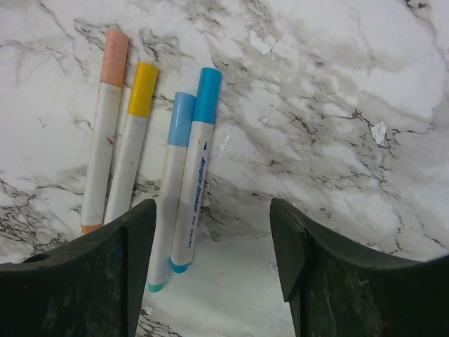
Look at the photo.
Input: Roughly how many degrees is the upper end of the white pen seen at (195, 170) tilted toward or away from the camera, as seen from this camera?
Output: 9 degrees toward
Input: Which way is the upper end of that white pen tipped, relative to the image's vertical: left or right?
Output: right
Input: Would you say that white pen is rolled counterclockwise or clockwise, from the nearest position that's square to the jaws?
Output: clockwise
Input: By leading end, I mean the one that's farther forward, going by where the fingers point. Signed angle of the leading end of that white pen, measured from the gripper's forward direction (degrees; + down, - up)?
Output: -46
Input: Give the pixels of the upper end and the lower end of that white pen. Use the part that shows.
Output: (212, 68) and (179, 273)
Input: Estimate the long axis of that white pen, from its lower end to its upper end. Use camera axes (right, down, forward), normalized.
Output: (0.17, -0.98, -0.11)
